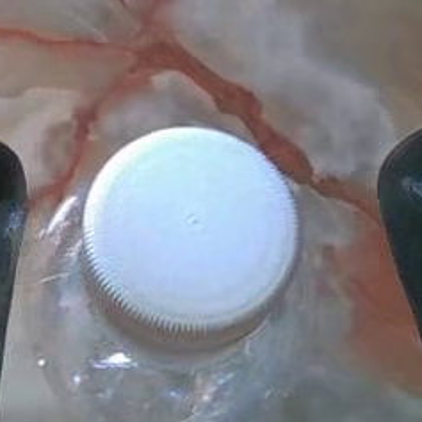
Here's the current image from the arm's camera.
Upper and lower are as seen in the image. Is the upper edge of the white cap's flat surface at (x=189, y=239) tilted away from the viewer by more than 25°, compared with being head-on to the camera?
no
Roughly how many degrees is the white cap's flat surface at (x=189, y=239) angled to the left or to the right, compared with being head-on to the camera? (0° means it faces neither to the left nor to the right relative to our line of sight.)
4° to the right
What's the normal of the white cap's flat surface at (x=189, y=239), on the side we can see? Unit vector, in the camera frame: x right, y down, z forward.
x=0.10, y=-0.32, z=-0.94
